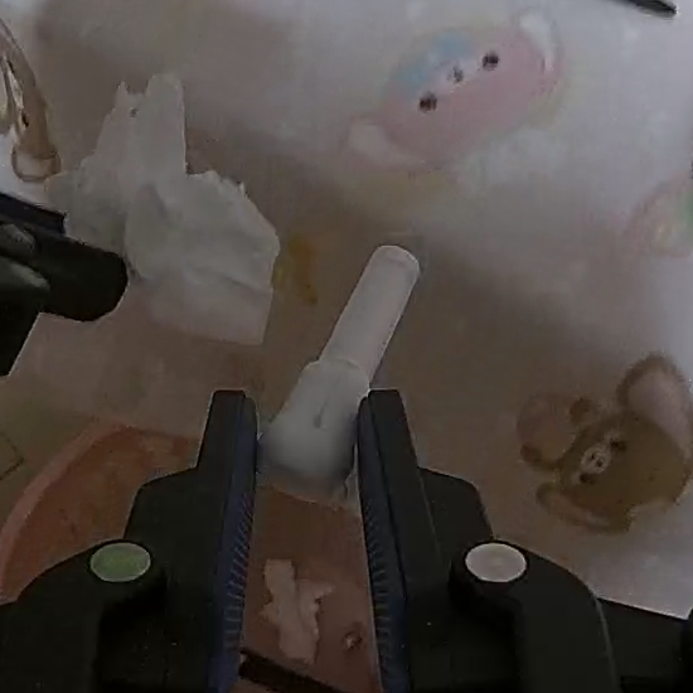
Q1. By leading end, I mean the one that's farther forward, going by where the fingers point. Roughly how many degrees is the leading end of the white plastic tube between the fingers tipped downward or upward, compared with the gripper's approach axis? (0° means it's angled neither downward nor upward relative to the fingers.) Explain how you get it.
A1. Ends: upper (397, 246); lower (296, 490)
Axis, lower to upper (right, down, forward): x=0.32, y=-0.76, z=0.57
Fingers: x=-0.05, y=-0.42, z=0.91
Result: 29 deg upward.

